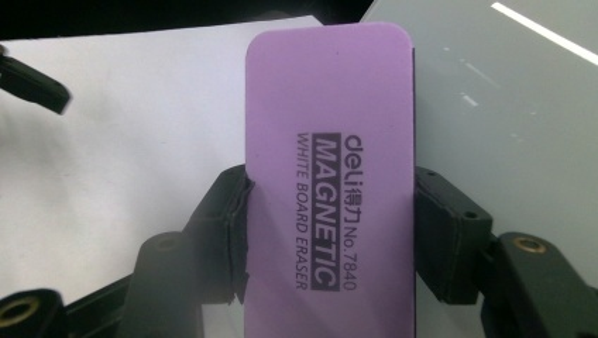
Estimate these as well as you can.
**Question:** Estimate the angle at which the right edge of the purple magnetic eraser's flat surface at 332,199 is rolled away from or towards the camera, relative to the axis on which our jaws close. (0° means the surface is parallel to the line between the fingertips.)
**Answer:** 8° towards

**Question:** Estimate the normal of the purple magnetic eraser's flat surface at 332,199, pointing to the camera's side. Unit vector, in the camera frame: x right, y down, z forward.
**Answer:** [-0.14, 0.00, -0.99]

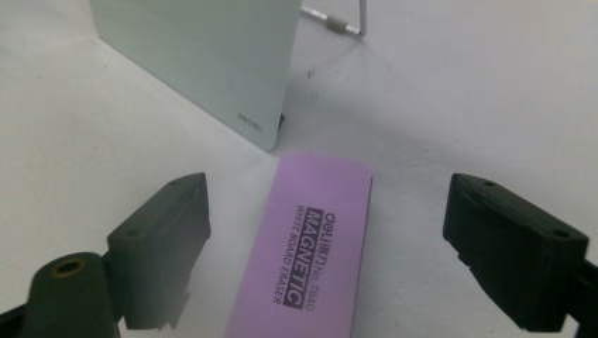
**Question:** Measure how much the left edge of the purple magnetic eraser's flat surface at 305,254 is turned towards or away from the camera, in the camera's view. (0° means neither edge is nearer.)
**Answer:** 1° away

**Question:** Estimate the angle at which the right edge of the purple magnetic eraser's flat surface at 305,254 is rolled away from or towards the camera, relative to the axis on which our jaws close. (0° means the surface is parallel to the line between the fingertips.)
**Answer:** 2° towards

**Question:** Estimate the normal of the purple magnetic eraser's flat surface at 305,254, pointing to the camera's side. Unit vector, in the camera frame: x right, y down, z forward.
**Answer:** [-0.03, -0.52, -0.86]

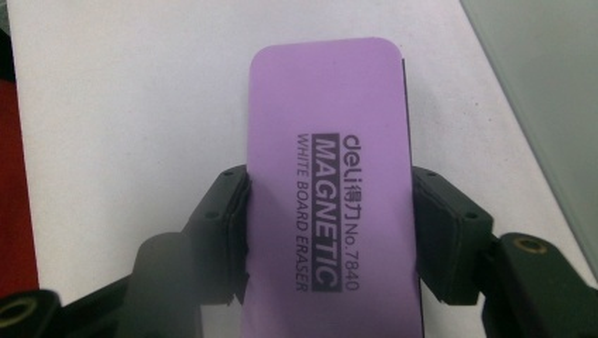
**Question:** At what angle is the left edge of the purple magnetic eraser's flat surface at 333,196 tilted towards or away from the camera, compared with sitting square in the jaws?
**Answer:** 8° away

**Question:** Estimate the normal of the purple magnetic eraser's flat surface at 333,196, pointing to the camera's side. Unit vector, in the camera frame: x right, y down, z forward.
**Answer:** [-0.13, -0.11, -0.99]

